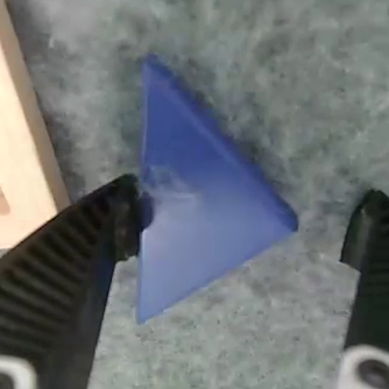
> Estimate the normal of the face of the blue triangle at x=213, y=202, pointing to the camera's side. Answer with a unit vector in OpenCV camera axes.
[0.14, 0.45, -0.88]
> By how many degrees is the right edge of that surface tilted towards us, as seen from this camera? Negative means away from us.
-11
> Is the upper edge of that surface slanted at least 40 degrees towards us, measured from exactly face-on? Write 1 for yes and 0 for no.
0
